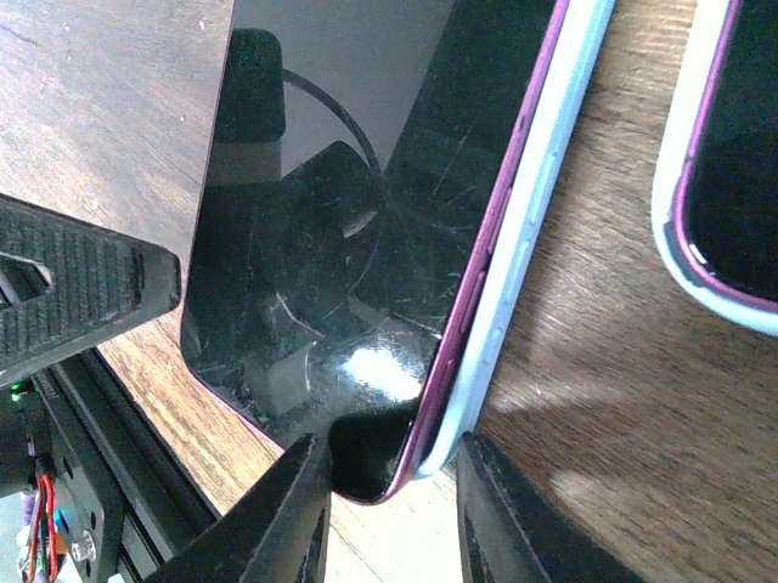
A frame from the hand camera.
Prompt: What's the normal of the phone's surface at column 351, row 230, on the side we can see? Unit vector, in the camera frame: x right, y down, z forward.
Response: (-0.56, 0.07, -0.83)

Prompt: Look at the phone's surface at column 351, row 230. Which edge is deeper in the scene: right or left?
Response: left

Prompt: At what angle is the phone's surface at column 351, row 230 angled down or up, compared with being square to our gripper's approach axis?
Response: 20° up

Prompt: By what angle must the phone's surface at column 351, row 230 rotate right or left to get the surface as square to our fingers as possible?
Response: turn it 35° right

